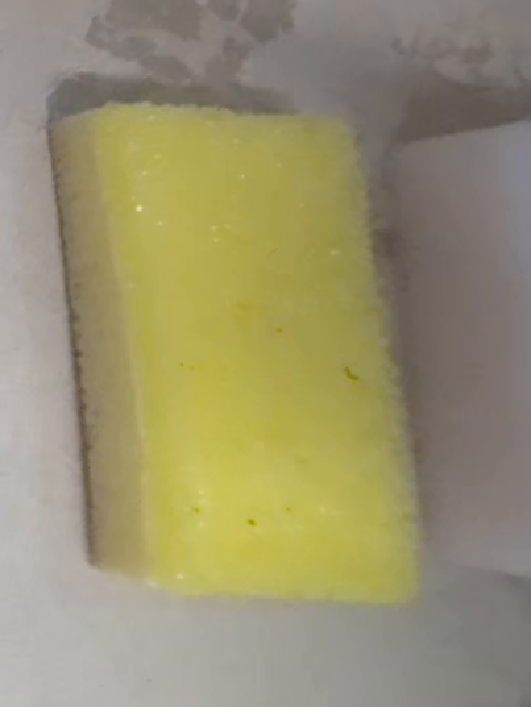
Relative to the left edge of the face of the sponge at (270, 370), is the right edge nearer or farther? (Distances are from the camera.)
Farther
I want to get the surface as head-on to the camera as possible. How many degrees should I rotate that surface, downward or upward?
Turn it down by 5 deg
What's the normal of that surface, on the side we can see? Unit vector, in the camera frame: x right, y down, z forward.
x=0.77, y=-0.07, z=-0.63
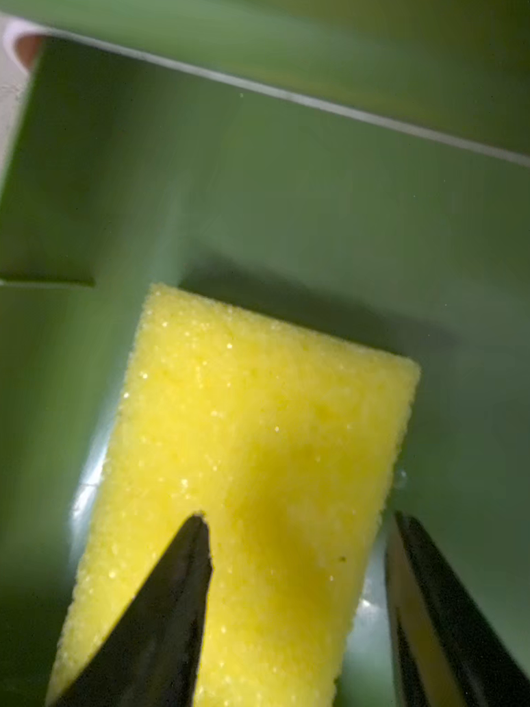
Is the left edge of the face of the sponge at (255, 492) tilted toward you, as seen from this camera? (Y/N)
N
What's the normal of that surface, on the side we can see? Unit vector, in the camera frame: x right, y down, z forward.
x=-0.18, y=0.05, z=-0.98
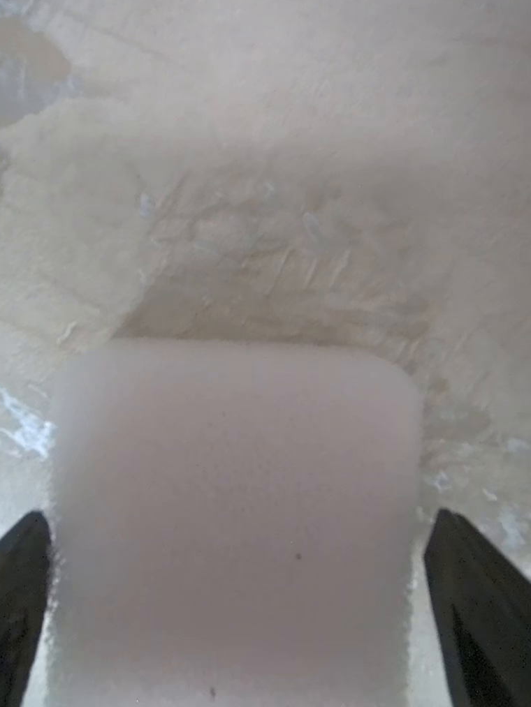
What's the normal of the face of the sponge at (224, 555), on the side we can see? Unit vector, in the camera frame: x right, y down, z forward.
x=0.06, y=0.15, z=-0.99
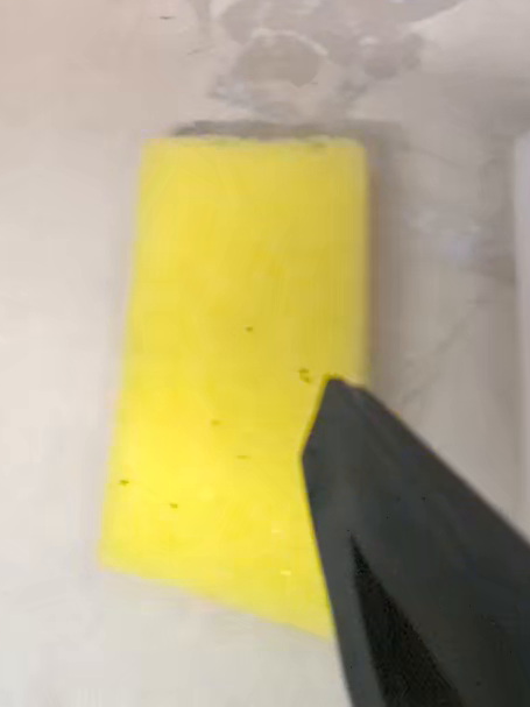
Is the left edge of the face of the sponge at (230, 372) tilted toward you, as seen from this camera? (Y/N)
N
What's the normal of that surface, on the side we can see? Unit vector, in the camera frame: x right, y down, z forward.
x=-0.18, y=-0.19, z=-0.96
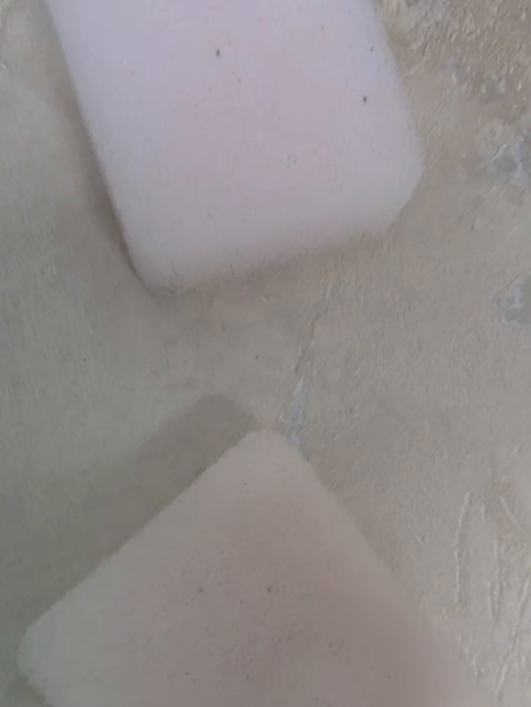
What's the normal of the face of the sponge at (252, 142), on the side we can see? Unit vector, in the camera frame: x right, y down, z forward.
x=0.10, y=-0.25, z=-0.96
